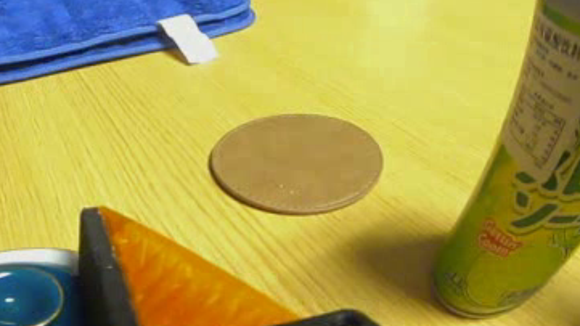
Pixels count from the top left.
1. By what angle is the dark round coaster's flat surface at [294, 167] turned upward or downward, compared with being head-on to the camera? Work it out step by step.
Normal (right, down, forward): x=0.07, y=-0.79, z=-0.61
Result: Up by 52 degrees.
